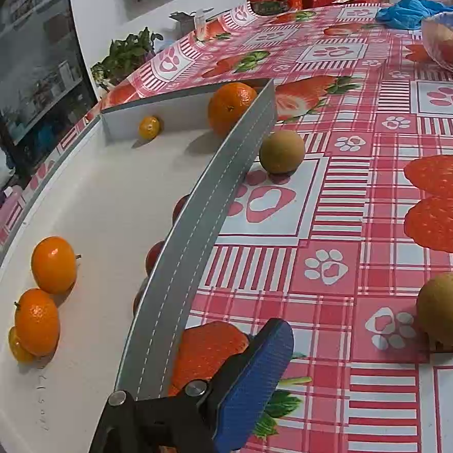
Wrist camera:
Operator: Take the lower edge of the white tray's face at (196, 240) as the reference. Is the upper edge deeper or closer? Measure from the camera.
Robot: closer
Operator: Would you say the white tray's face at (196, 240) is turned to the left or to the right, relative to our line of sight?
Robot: right
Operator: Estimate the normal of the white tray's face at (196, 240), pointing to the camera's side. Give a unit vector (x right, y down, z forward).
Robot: x=0.89, y=0.08, z=-0.44
